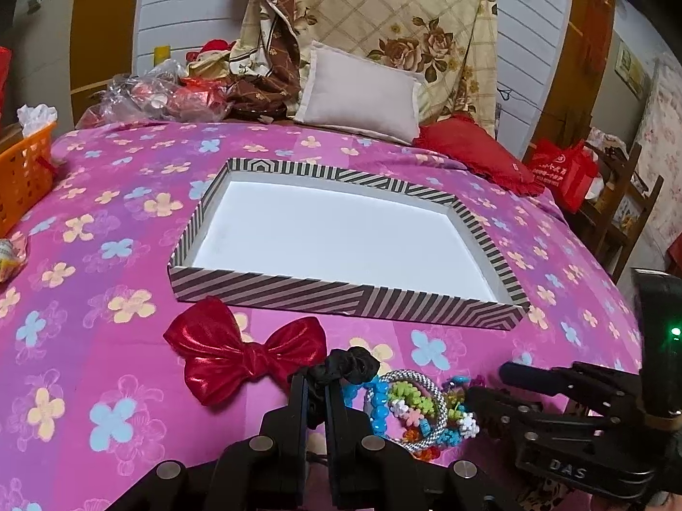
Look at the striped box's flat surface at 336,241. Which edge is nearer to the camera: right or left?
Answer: Left.
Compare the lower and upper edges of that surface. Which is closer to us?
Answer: Lower.
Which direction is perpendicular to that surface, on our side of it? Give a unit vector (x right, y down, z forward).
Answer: x=0.22, y=-0.77, z=-0.60
